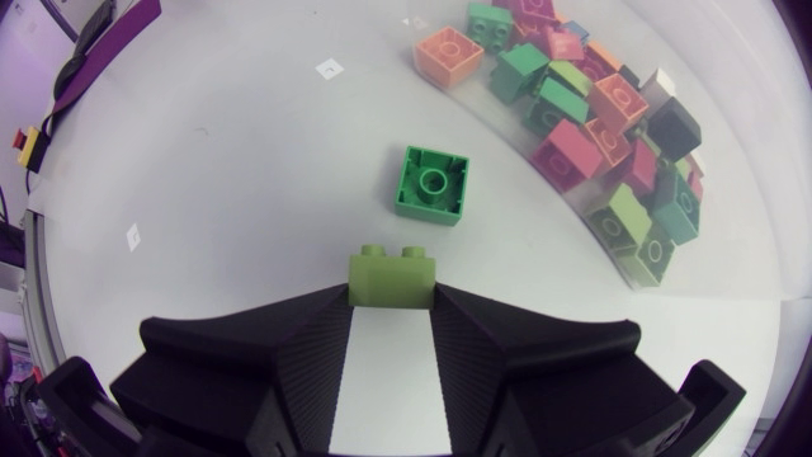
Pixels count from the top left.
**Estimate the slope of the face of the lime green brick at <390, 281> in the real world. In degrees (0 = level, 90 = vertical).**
8 degrees.

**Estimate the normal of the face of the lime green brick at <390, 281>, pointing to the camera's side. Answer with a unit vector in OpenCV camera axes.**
(0.04, -0.10, -0.99)

